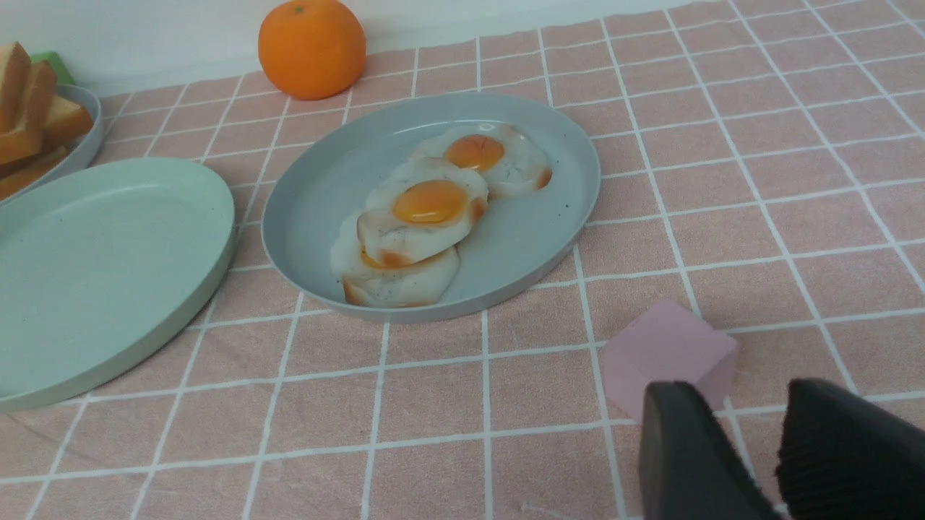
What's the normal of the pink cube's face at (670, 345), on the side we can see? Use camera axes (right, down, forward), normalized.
x=-0.20, y=-0.69, z=-0.69
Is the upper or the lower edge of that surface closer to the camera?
Lower
